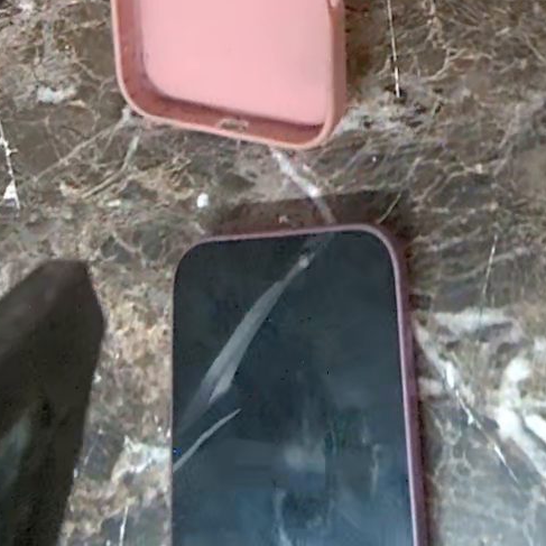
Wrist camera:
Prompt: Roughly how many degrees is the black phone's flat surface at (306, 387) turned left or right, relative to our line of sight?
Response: left by 26°

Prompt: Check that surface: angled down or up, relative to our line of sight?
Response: down

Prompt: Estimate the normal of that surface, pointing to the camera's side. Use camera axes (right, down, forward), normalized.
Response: x=-0.46, y=0.16, z=-0.87

